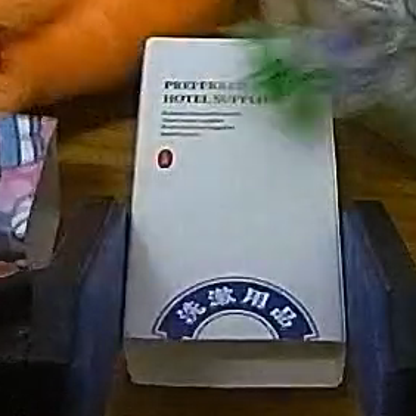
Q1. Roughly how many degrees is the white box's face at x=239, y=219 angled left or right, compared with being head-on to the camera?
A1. 0°.

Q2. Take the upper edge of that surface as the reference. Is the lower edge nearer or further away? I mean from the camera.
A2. Nearer.

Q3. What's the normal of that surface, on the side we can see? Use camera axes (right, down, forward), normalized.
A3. [-0.03, -0.56, -0.83]

